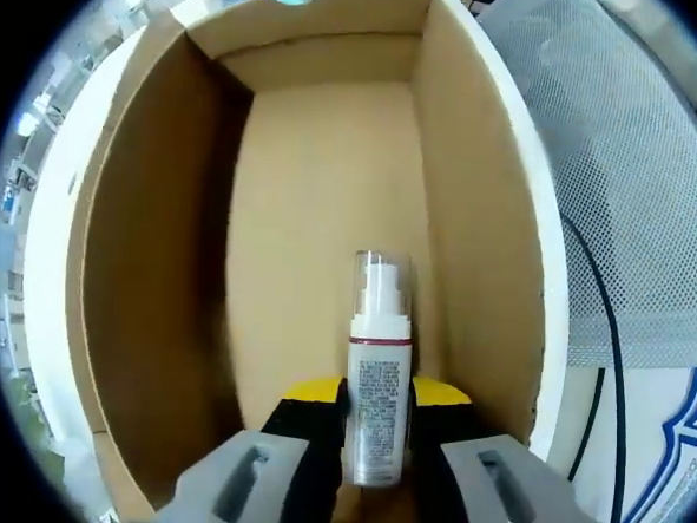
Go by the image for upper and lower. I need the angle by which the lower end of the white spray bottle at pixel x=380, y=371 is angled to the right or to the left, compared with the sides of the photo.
2° to the left.
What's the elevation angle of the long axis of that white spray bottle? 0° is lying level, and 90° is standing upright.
15°.
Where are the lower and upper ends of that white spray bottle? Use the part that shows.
x=375, y=487 and x=383, y=252
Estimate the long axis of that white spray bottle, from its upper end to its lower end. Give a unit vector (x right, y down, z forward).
x=-0.08, y=0.93, z=-0.37
